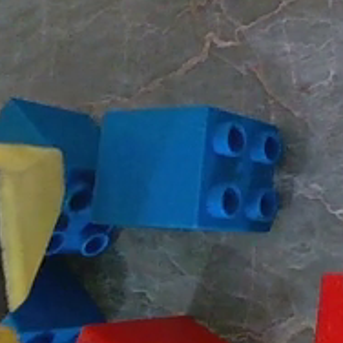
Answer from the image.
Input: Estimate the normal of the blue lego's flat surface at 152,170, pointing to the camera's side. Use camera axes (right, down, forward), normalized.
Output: [-0.69, -0.12, -0.71]
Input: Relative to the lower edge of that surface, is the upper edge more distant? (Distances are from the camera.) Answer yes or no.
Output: Yes.
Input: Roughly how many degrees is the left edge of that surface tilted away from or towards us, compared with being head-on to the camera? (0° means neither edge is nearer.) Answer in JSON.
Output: {"direction": "away", "degrees": 45}
